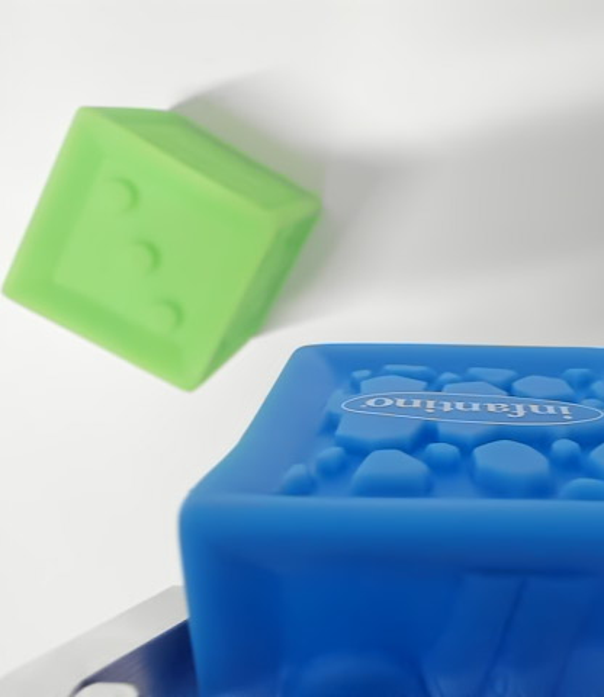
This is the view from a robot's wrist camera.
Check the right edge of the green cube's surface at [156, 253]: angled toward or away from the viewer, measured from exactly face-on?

Toward.

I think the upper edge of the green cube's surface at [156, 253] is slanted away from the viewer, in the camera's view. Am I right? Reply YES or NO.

NO

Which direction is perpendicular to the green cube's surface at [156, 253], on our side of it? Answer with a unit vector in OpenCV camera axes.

[-0.24, 0.28, -0.93]

